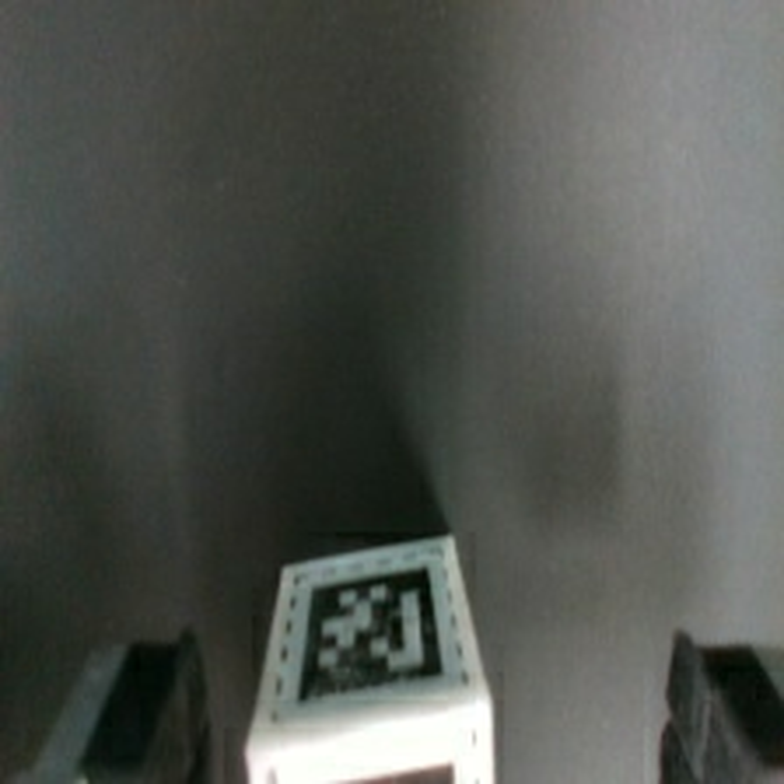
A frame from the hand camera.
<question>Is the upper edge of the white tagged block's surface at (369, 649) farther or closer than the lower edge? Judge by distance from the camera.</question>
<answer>Farther</answer>
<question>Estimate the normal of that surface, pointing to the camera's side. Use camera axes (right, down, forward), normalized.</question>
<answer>[-0.08, -0.96, -0.25]</answer>
